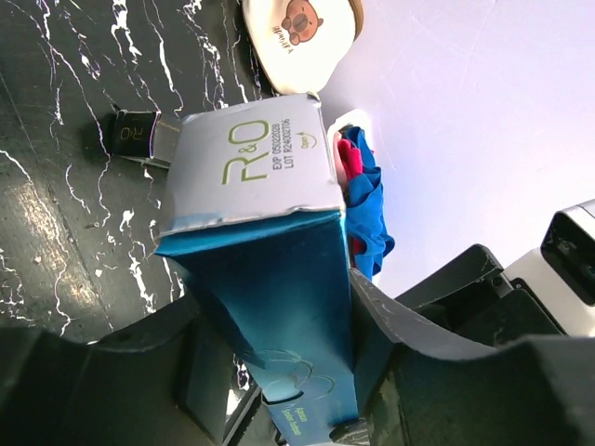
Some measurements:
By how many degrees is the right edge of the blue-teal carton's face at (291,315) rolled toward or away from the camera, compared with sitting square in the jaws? Away from the camera by 8 degrees.
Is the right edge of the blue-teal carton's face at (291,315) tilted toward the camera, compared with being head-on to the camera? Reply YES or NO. NO
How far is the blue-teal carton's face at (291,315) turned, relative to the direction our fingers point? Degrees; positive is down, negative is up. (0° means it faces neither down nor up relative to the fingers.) -5
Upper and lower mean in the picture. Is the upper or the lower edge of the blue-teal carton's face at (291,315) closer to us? The upper edge.
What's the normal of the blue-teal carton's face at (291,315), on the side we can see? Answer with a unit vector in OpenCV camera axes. x=0.13, y=0.68, z=-0.72
